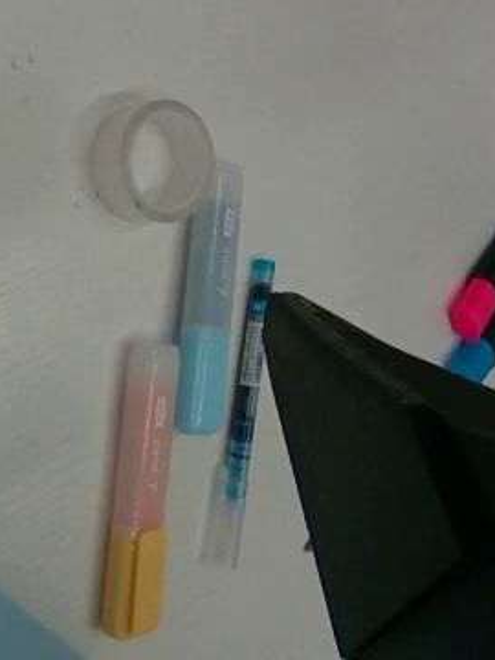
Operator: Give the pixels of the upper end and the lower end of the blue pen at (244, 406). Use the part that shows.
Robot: (264, 259) and (221, 564)
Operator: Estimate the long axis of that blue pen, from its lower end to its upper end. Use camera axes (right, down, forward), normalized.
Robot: x=0.15, y=-0.99, z=-0.04
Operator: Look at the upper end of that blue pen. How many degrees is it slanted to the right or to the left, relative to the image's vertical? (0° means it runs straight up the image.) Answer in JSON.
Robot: {"direction": "right", "degrees": 8}
